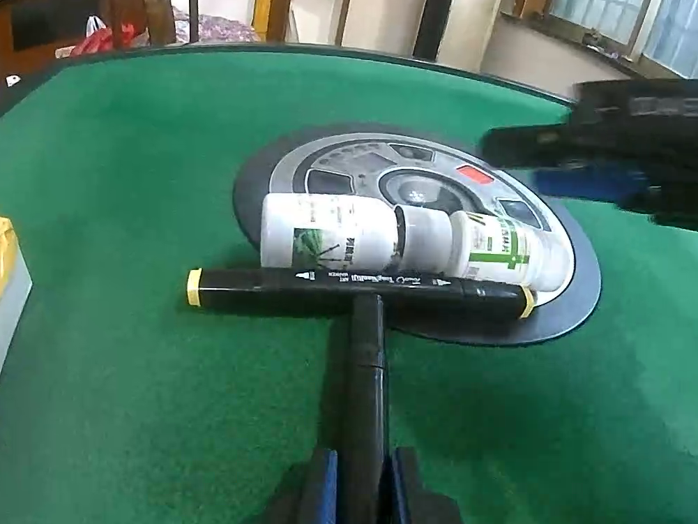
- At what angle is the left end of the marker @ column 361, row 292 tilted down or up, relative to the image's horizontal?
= up by 2°
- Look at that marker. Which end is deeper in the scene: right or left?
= the right end
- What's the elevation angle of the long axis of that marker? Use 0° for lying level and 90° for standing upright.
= 1°
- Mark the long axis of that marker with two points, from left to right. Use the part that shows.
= column 187, row 289 and column 534, row 302
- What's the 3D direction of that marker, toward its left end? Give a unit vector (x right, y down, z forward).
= x=-0.99, y=-0.04, z=-0.15
